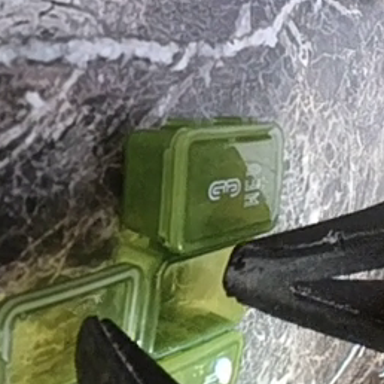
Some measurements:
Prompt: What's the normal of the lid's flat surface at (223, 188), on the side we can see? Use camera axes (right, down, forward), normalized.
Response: x=0.69, y=0.15, z=-0.70

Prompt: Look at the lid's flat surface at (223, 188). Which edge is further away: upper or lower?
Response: lower

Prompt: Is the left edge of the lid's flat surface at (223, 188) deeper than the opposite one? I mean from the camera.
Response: no

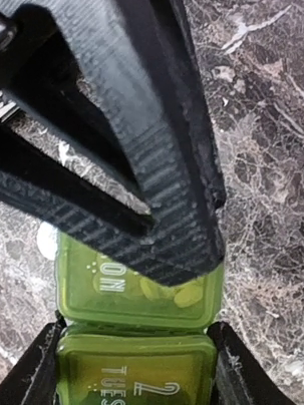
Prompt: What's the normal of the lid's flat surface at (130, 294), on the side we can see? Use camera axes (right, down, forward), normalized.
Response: x=-0.02, y=-0.04, z=-1.00

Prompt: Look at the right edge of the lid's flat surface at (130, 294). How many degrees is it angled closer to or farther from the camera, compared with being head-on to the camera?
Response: 5 degrees closer

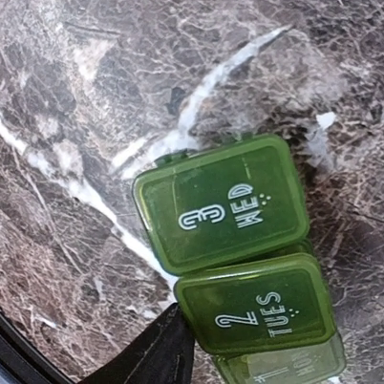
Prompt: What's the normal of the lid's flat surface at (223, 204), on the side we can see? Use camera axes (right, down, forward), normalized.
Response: x=-0.17, y=0.26, z=-0.95

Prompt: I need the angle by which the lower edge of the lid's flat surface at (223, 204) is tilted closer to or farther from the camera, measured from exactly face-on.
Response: 17 degrees farther

